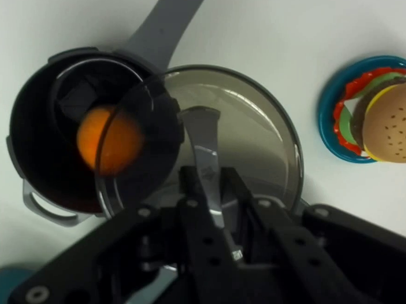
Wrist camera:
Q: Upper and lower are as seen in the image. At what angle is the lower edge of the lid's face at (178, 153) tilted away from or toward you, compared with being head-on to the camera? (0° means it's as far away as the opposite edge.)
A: Away from me by 5°
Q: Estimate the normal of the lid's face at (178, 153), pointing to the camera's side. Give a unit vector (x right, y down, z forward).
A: [0.15, 0.08, -0.99]
